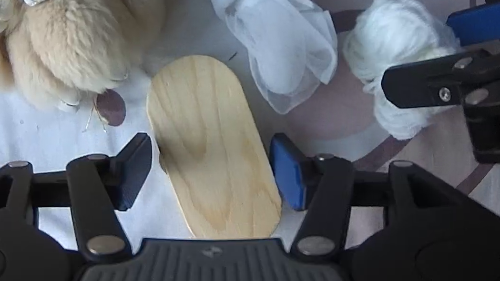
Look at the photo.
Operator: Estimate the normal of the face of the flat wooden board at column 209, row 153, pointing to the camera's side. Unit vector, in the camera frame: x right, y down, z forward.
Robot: x=0.07, y=0.05, z=-1.00
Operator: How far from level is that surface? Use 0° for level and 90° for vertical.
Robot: 2°
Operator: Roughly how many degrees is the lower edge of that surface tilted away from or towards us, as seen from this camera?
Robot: 5° away from us
